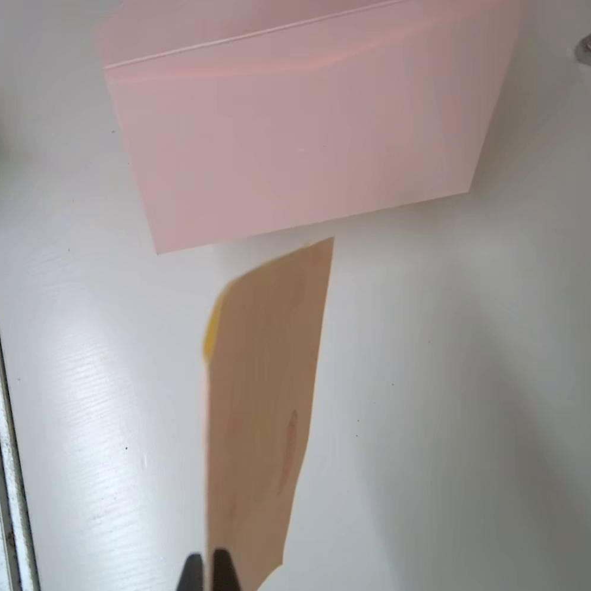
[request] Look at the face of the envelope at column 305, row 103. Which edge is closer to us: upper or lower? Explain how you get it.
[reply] Normal (right, down, forward): (0.26, 0.65, -0.71)
Result: upper
